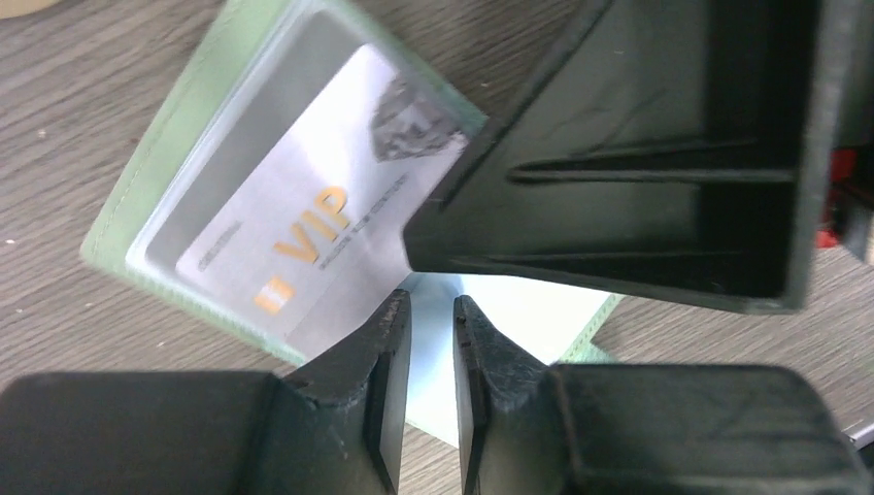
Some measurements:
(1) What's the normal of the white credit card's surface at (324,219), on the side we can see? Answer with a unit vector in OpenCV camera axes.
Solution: (0.19, 0.26, -0.95)
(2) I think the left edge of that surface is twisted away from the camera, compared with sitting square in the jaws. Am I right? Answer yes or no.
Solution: No
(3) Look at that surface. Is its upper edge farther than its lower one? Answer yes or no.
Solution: No
